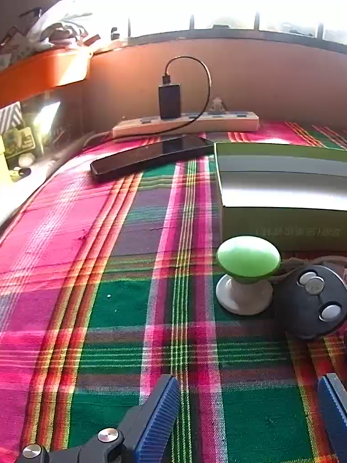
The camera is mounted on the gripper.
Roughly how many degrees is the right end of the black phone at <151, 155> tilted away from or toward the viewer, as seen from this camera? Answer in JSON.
{"direction": "away", "degrees": 16}

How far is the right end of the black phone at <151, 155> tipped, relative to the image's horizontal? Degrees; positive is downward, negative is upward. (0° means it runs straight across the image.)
-14

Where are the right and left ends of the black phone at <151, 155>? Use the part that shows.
<213, 142> and <91, 173>

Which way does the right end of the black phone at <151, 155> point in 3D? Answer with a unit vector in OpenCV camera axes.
(0.91, -0.31, 0.27)

